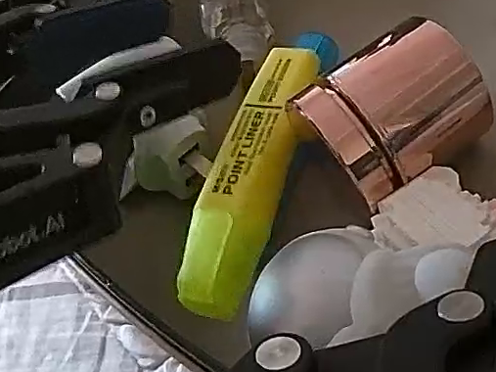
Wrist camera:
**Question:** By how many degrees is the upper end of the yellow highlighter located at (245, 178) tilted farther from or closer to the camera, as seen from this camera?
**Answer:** Farther from the camera by 31°

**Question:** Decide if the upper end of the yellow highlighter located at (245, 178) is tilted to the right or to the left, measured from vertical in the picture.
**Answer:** To the right

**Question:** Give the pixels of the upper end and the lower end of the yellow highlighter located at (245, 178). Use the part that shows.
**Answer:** (297, 40) and (206, 319)

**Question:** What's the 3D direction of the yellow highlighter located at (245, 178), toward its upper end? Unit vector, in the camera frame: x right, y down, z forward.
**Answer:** x=0.30, y=-0.83, z=0.48

